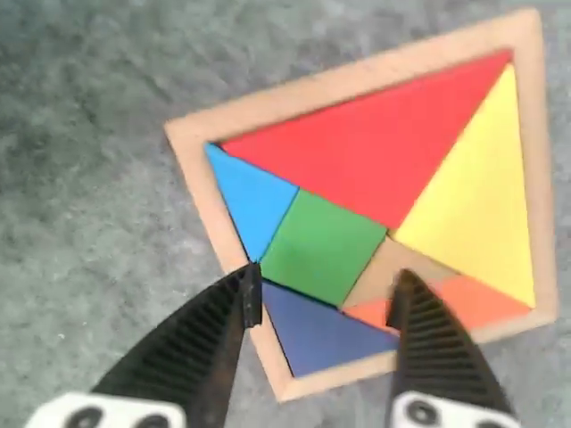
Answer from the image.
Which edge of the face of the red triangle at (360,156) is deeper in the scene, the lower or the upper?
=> The lower edge
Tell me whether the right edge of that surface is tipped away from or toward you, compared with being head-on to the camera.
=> Away from me
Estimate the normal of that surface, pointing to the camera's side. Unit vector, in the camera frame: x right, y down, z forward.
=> x=0.09, y=0.31, z=-0.95
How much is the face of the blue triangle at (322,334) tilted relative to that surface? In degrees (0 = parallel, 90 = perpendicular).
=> 6 deg
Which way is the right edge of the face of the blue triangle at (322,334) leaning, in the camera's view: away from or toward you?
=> Away from me
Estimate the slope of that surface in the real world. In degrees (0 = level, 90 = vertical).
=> 5 deg
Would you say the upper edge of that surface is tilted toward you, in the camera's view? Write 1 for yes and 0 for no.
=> 1
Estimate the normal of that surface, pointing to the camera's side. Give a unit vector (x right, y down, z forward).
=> x=0.08, y=0.41, z=-0.91
